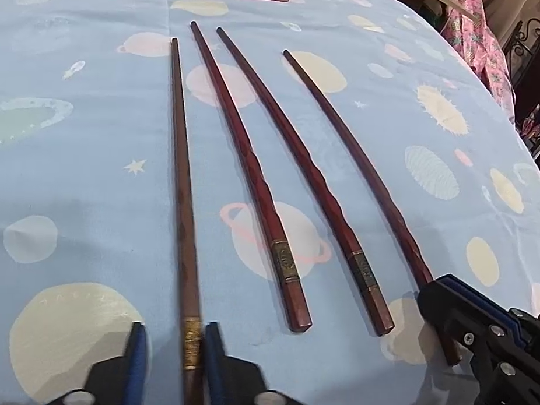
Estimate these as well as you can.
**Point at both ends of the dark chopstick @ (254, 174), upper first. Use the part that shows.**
(191, 22) and (303, 331)

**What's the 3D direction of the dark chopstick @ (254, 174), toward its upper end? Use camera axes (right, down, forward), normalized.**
[-0.29, -0.81, 0.51]

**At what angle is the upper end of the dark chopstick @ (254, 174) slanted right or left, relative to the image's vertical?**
20 deg left

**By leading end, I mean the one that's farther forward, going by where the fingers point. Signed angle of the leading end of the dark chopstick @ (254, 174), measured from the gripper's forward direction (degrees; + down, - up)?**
-45

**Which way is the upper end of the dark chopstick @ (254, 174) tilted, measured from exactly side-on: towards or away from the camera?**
away from the camera

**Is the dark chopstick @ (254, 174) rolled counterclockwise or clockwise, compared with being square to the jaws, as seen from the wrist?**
counterclockwise

